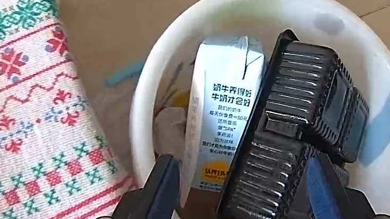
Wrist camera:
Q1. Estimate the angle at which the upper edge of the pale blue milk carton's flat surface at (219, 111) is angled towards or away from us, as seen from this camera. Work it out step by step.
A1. Normal (right, down, forward): x=-0.19, y=0.09, z=-0.98
Result: 6 deg towards

